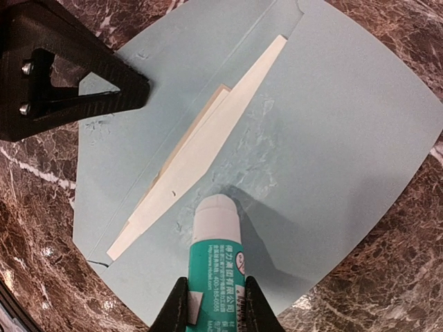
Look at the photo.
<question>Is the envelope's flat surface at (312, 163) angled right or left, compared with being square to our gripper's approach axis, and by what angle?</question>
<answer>16° left.</answer>
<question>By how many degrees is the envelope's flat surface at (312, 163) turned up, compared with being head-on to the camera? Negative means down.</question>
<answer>-2</answer>
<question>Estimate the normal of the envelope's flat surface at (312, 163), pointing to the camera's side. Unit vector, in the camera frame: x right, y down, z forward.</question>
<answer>[-0.24, 0.04, -0.97]</answer>
